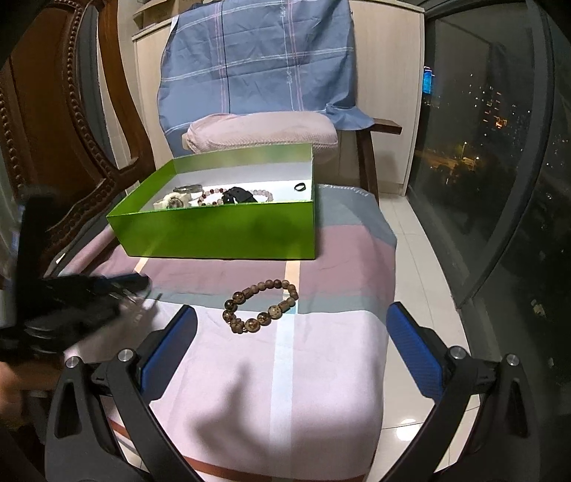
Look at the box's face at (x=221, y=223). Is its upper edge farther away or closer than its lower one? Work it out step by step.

Normal (right, down, forward): [-0.09, 0.65, -0.76]
Result: closer

